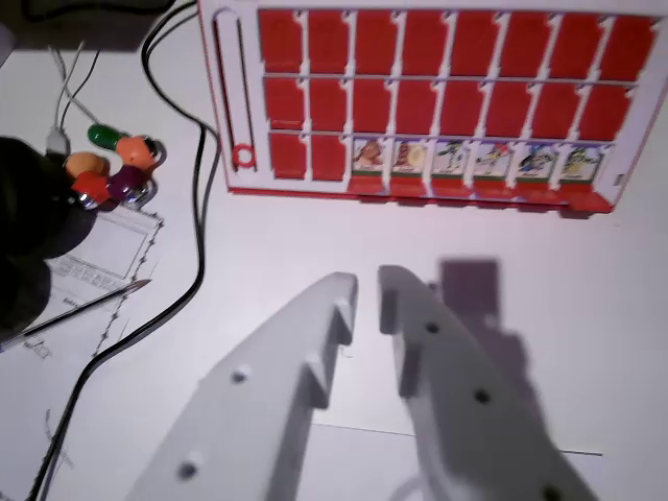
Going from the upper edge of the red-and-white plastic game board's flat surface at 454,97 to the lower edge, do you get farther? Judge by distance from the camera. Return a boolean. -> True
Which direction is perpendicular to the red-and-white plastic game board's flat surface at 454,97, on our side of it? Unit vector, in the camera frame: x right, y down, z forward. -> (-0.09, 0.59, -0.80)
